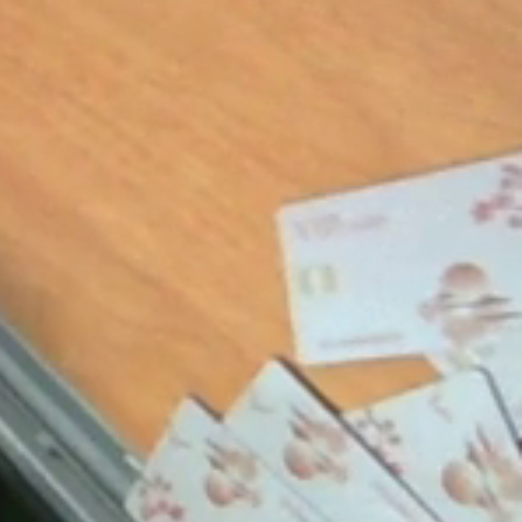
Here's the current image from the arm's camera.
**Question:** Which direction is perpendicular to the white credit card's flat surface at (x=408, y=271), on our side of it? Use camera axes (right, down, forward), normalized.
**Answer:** (-0.63, -0.07, -0.77)

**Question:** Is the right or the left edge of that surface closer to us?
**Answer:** the right edge

